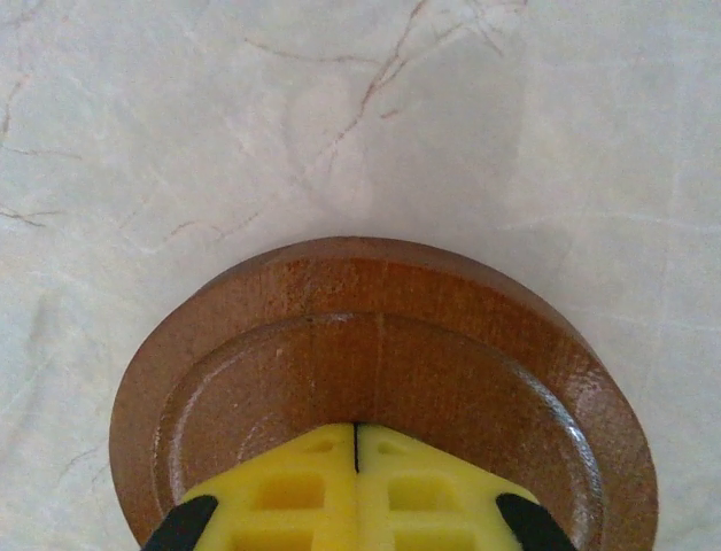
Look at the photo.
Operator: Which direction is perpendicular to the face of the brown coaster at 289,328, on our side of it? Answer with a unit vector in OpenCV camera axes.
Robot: x=-0.10, y=0.38, z=-0.92
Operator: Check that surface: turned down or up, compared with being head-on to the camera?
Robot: down
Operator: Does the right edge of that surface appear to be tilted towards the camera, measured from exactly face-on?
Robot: yep
